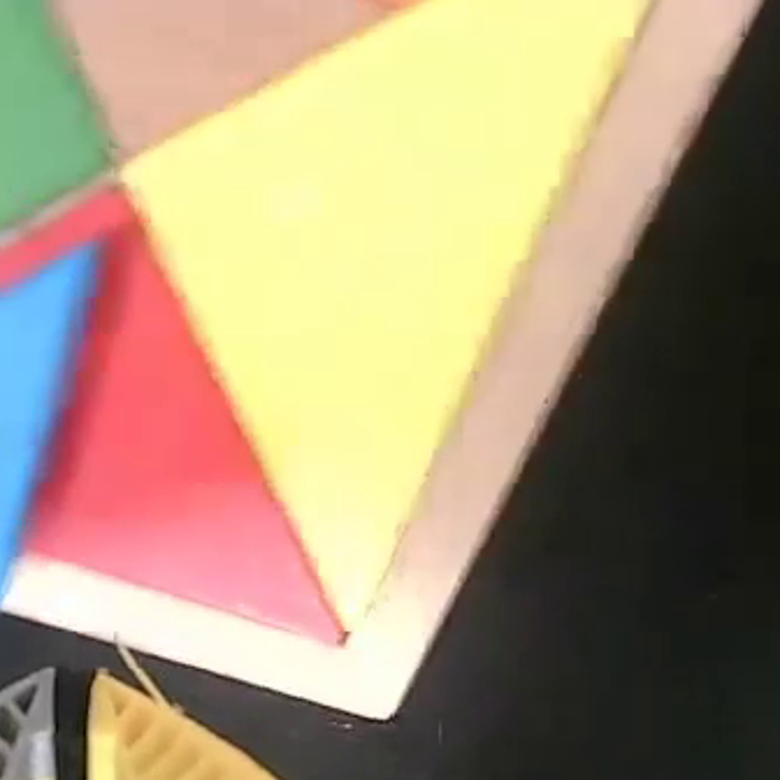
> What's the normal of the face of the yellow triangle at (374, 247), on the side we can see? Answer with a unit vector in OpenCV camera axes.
[0.16, 0.24, -0.96]
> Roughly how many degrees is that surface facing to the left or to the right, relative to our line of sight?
8 deg right.
